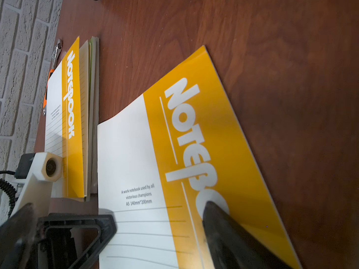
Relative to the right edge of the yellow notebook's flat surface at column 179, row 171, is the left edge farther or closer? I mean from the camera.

Farther.

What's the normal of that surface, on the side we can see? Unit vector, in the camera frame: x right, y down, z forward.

x=-0.55, y=-0.10, z=-0.83

